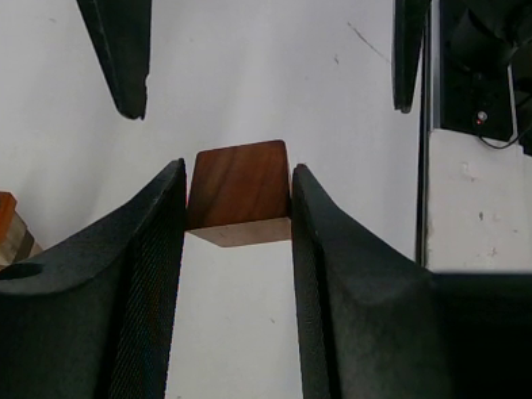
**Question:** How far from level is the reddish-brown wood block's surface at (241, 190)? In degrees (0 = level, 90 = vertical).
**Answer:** 25 degrees

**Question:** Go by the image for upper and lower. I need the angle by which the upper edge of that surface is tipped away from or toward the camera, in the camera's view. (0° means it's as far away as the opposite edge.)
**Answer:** 46 degrees away

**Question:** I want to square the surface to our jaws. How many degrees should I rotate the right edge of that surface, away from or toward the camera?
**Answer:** turn it 8 degrees away from the camera

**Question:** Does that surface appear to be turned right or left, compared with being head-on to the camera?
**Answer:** left

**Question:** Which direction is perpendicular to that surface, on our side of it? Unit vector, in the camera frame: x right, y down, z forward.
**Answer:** (-0.13, -0.70, -0.70)

